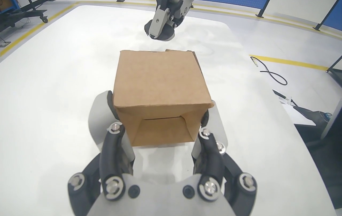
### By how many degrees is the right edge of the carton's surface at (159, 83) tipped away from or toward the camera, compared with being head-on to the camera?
away by 2°

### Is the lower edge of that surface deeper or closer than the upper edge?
closer

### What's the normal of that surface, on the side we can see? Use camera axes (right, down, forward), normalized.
x=0.09, y=-0.58, z=-0.81

